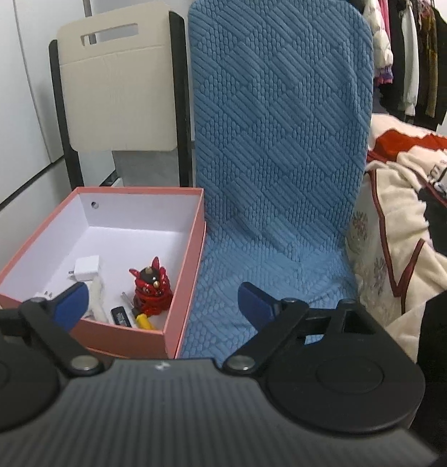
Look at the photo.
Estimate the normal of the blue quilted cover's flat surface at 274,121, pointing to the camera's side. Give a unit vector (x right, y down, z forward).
(-0.12, 0.55, -0.83)
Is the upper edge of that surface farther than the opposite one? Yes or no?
no
